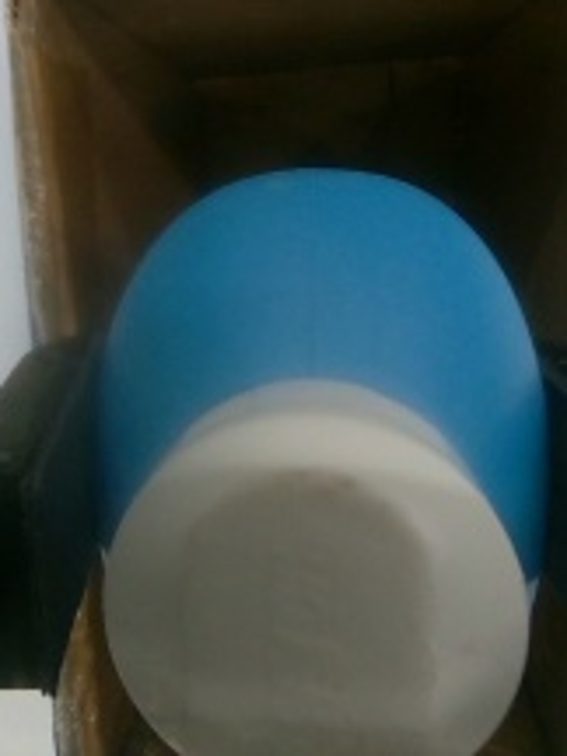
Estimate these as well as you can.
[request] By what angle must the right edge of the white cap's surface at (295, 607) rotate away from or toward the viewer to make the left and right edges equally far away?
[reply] turn it 2° away from the viewer
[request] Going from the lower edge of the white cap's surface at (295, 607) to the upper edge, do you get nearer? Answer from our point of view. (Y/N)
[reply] Y
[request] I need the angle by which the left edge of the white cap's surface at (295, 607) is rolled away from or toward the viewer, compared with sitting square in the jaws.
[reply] 6° away
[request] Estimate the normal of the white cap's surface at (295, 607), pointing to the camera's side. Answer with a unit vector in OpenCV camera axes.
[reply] (-0.03, 0.19, -0.98)
